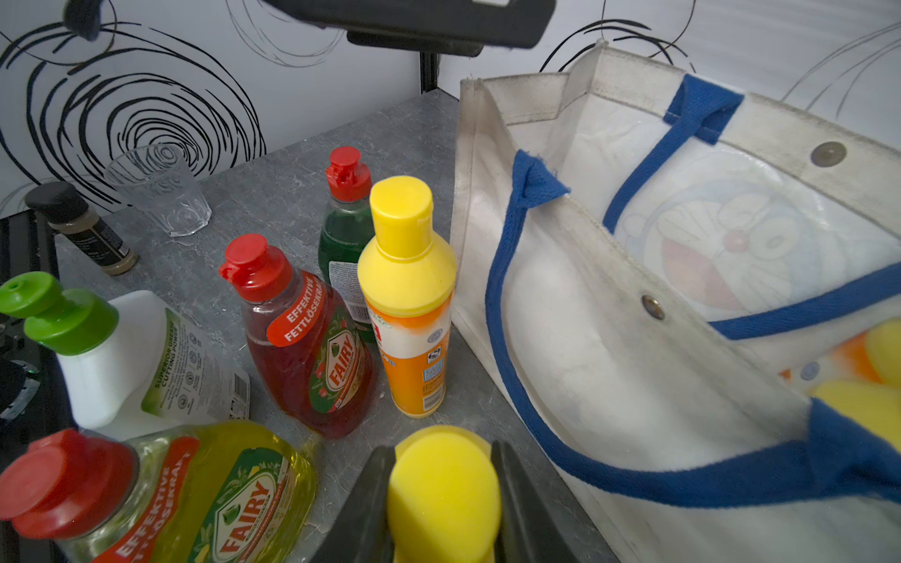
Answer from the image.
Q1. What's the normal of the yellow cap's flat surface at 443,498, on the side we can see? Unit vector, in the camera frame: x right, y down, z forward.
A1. (0.04, -0.66, -0.75)

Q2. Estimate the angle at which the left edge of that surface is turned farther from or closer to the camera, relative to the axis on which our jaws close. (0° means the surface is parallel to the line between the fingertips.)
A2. 1° closer to the camera

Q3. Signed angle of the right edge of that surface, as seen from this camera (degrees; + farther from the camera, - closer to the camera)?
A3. 1

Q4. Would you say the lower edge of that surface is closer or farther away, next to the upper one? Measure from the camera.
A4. Closer

